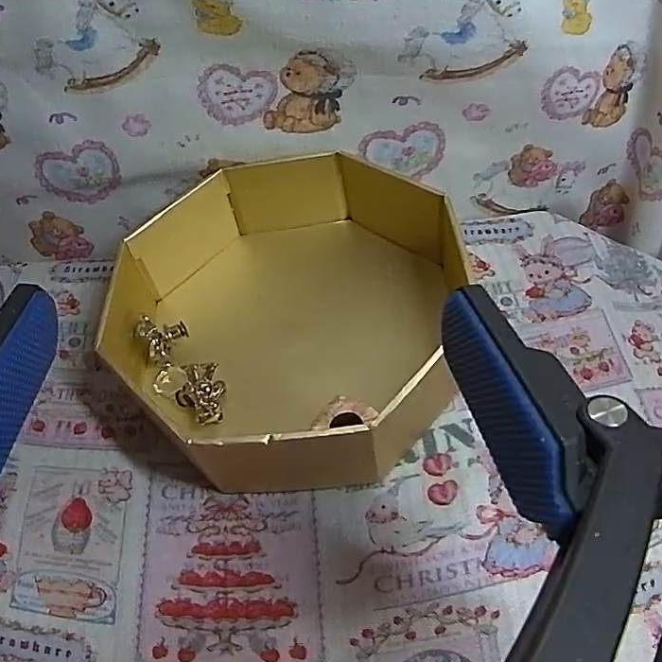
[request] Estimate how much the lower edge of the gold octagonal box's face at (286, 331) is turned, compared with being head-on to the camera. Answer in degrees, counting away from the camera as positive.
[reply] -35
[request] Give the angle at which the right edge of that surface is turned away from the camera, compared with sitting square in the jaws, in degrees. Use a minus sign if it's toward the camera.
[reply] -11
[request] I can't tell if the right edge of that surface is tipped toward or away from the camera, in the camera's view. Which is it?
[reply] toward
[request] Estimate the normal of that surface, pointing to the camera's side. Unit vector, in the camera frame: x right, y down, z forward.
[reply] (-0.10, -0.56, -0.82)
